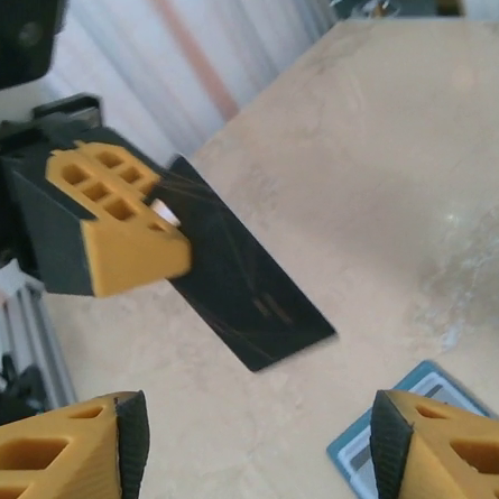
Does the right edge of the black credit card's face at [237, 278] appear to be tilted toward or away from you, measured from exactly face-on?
Toward.
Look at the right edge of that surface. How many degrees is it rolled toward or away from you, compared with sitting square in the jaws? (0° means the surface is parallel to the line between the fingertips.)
26 degrees toward.
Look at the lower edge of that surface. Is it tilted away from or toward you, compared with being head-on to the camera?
Away.
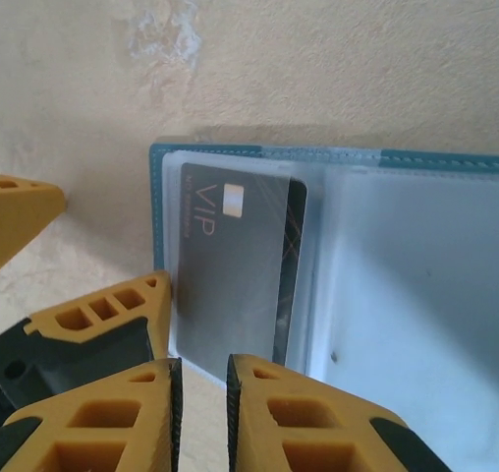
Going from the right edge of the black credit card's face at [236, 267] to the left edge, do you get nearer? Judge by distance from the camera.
No.
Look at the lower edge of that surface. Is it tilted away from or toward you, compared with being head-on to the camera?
Away.
